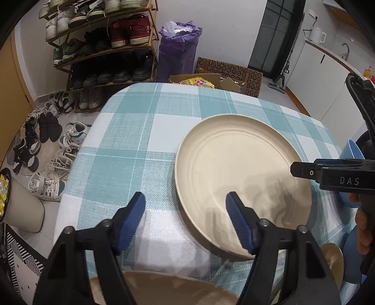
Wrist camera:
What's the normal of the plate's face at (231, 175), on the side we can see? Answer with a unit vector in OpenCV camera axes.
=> [0.20, -0.51, -0.83]
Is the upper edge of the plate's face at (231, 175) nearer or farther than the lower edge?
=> farther
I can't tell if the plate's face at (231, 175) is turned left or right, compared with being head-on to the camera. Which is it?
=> right
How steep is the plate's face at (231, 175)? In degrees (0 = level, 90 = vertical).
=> 6°
